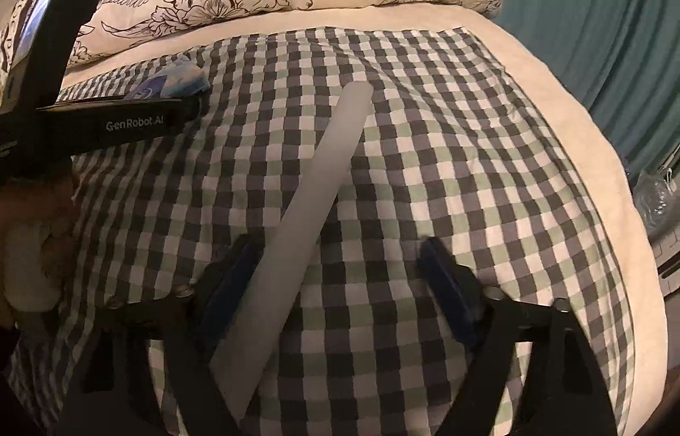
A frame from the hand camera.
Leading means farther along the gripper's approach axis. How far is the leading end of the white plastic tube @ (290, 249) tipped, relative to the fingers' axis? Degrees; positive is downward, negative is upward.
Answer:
-38
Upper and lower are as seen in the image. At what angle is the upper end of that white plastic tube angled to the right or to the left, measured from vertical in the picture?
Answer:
right by 24°
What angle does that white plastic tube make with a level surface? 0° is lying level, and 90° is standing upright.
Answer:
1°
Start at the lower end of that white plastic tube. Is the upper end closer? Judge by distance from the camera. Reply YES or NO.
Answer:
NO
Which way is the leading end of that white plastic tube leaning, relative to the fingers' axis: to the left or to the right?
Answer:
right
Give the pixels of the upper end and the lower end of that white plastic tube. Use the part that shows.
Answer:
(367, 82) and (219, 412)
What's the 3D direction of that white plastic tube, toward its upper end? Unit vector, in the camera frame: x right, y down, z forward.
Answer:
x=0.32, y=-0.85, z=0.43
